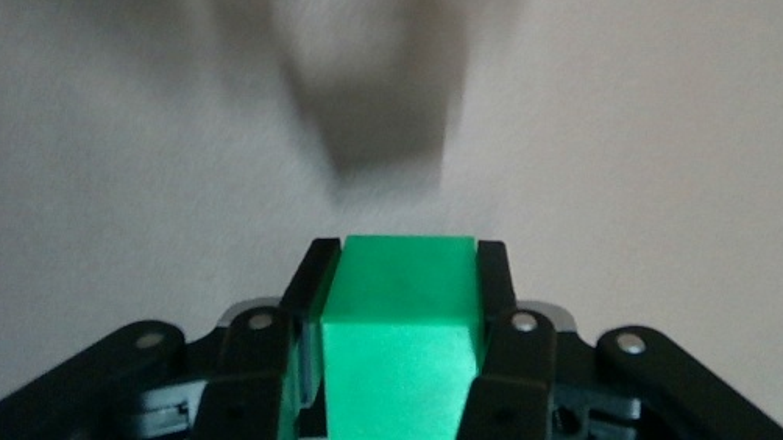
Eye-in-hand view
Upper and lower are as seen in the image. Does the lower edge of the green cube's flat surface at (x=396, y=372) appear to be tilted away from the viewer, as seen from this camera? Yes.
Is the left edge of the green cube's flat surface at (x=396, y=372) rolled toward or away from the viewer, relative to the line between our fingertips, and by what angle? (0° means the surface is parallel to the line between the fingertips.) Toward the viewer by 3°.
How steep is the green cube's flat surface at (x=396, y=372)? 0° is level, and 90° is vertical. 15°.
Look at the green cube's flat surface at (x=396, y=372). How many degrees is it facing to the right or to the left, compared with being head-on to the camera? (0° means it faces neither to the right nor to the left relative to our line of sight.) To the left by 1°.
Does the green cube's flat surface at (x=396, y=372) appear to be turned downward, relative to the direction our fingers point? Yes.
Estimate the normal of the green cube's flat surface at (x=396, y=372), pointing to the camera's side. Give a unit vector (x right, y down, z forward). x=-0.03, y=0.48, z=-0.88
